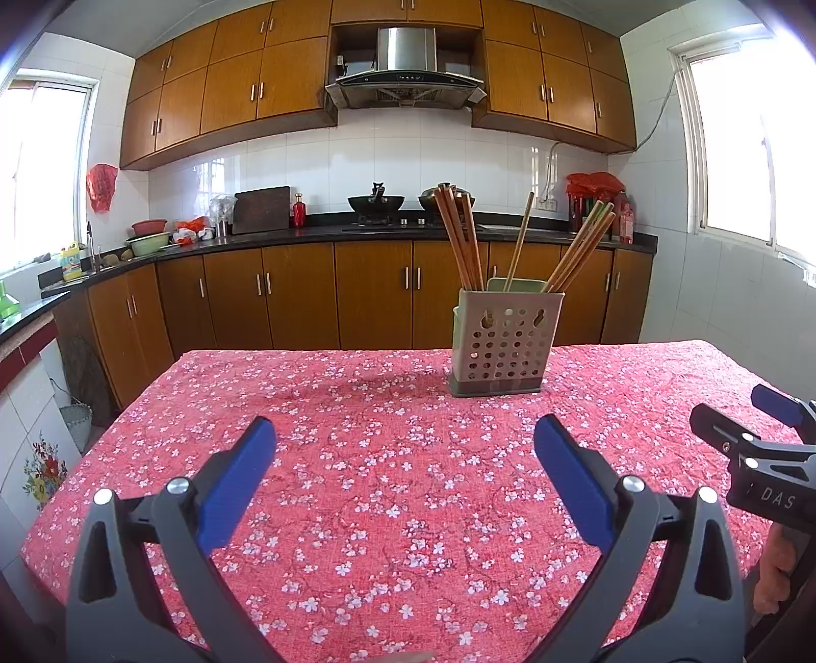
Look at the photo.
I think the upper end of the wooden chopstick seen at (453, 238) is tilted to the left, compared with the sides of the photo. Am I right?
Yes.
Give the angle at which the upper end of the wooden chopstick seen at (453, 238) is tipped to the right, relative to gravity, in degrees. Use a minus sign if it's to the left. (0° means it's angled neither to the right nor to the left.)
-19
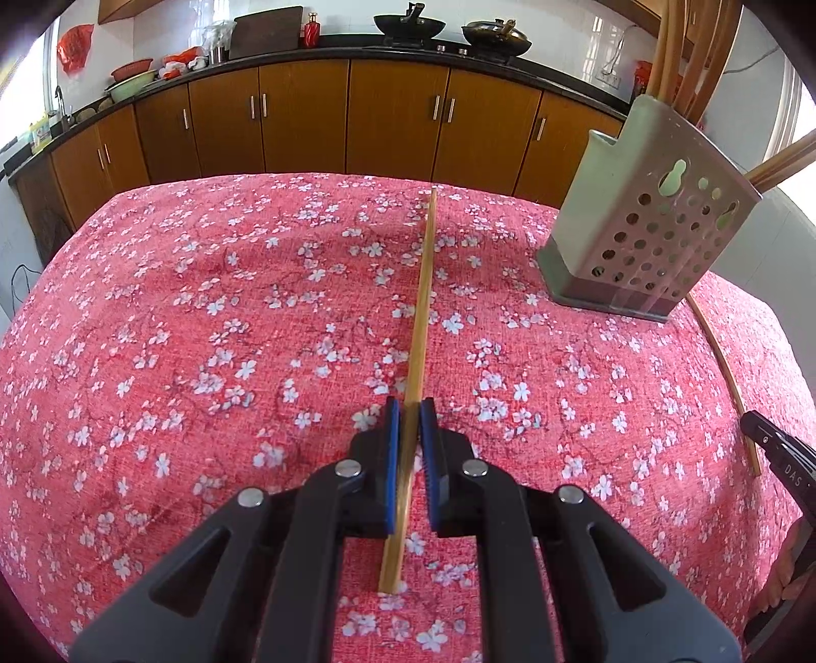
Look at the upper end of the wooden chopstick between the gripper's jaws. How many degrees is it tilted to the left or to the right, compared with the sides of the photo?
6° right.
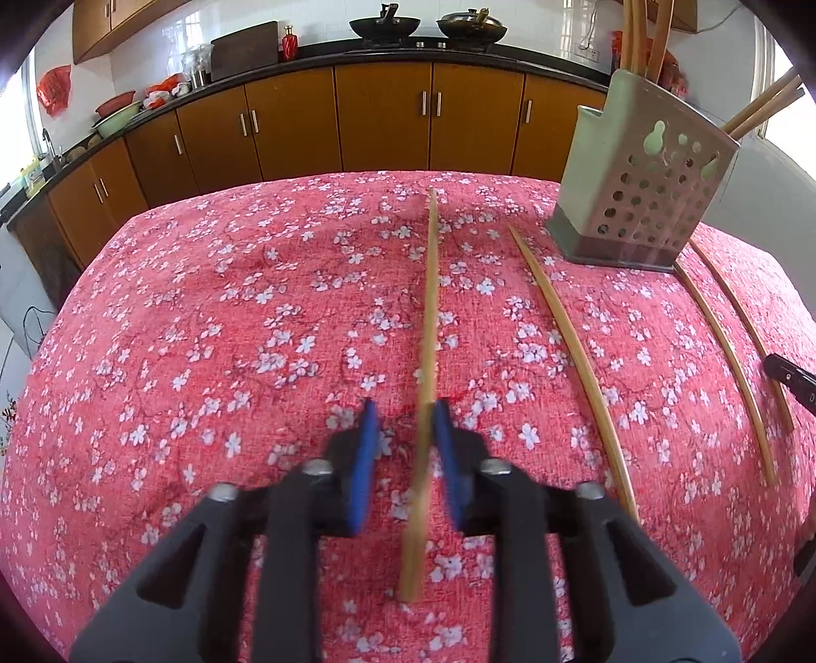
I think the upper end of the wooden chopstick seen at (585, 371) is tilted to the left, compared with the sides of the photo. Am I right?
Yes.
